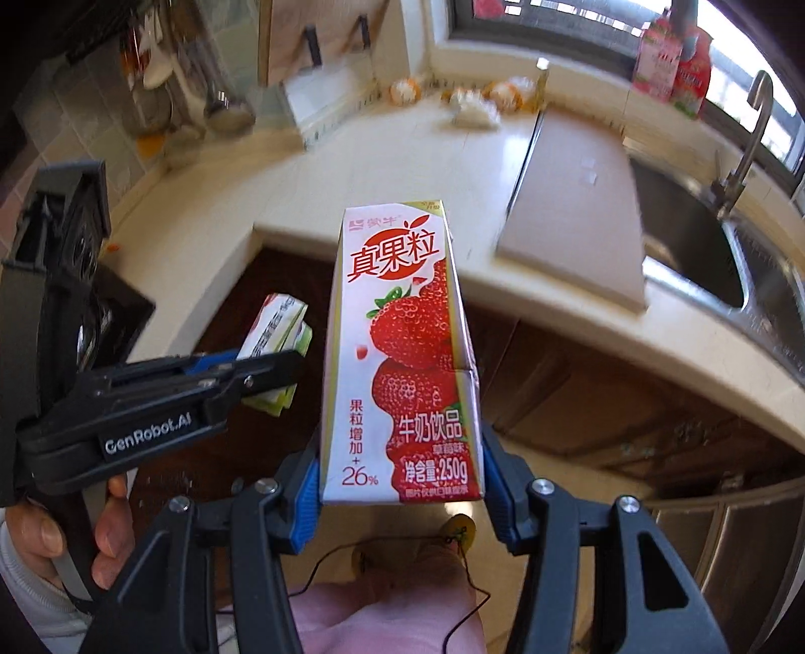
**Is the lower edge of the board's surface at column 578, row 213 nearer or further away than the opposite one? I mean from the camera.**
nearer

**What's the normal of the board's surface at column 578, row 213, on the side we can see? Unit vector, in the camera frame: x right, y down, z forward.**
[-0.10, -0.48, -0.87]

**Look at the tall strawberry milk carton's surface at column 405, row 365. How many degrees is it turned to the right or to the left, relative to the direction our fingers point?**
to the left by 8 degrees

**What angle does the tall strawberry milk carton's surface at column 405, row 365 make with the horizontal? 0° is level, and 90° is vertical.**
2 degrees

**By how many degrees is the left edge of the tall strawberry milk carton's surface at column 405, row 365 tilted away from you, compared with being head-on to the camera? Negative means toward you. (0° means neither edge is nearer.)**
6

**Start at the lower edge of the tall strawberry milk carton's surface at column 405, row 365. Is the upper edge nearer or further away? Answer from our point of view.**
further away

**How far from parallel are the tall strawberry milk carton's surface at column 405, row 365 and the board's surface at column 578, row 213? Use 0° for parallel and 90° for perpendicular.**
1 degree

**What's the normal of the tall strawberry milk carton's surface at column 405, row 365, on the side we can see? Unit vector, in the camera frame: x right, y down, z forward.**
[-0.10, -0.50, -0.86]

